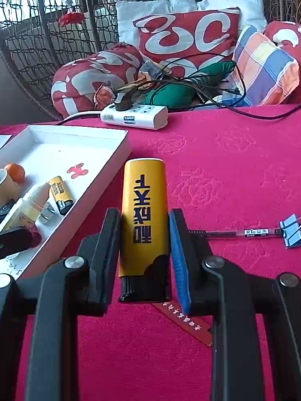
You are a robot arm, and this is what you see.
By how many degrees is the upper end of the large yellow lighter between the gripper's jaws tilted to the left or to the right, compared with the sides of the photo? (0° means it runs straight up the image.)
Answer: Left by 1°.
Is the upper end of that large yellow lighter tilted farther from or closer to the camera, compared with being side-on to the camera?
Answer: Farther.
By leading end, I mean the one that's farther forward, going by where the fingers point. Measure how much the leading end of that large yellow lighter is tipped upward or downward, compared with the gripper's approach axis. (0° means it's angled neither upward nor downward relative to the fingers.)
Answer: Up by 36°.
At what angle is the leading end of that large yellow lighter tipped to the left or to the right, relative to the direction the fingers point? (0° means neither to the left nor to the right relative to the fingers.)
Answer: Left by 1°.
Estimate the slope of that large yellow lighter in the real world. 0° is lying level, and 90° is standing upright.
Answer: 14°.
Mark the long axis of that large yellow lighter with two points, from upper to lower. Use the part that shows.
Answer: column 143, row 158 and column 145, row 302
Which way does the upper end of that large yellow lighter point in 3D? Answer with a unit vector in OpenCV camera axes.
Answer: x=-0.02, y=-0.89, z=0.46
